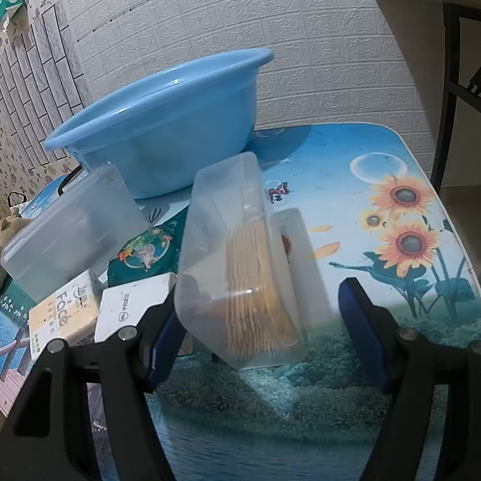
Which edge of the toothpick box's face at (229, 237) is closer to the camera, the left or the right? the right edge
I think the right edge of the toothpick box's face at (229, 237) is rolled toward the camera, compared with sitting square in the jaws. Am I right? yep
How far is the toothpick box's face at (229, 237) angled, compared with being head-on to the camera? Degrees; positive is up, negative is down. 46
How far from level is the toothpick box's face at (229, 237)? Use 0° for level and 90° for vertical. 1 degree
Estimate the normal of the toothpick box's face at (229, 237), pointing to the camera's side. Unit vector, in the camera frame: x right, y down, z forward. [-0.26, -0.69, -0.68]
